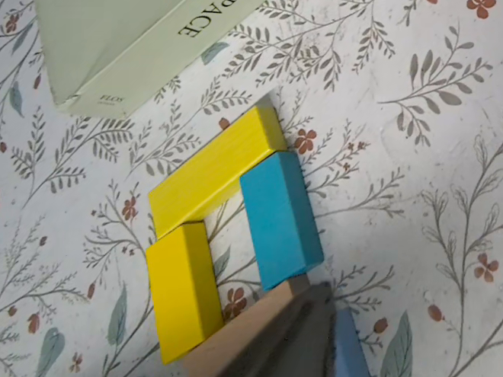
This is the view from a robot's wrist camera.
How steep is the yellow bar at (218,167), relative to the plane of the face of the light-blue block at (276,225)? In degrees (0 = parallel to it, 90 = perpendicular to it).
1°.

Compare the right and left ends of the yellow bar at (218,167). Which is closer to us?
Right.

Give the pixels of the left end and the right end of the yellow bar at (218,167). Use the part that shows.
(149,227) and (278,114)

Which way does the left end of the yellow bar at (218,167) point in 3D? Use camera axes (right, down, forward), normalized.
(-0.61, 0.52, 0.60)

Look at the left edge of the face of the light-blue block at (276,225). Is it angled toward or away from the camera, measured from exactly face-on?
Away.

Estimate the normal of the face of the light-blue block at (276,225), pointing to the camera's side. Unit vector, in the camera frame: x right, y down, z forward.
(-0.72, -0.02, -0.69)

